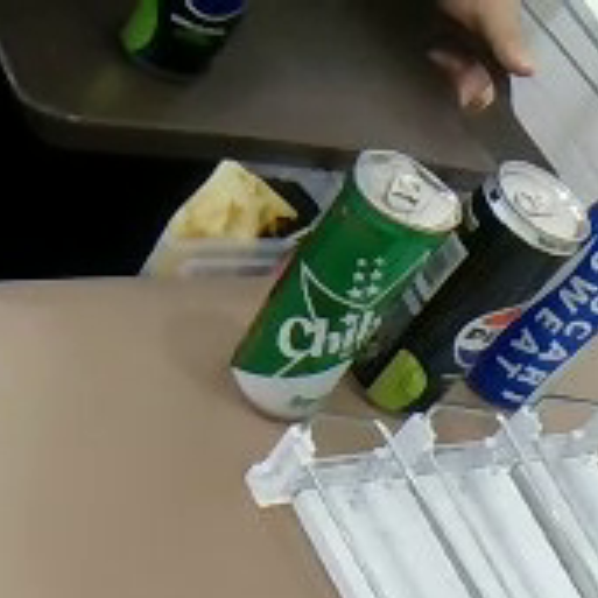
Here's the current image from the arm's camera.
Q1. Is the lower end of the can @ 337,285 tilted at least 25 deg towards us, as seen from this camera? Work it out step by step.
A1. Ends: lower 259,409; upper 419,165
Axis, upper to lower (right, down, forward): x=-0.42, y=0.70, z=0.58
Result: no

